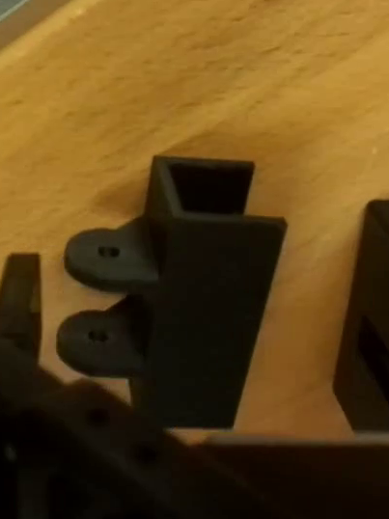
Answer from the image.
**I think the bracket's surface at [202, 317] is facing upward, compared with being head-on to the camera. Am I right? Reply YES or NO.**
NO

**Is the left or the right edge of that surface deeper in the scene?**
The right edge.

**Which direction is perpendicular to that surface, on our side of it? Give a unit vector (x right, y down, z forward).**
[0.17, 0.56, -0.81]

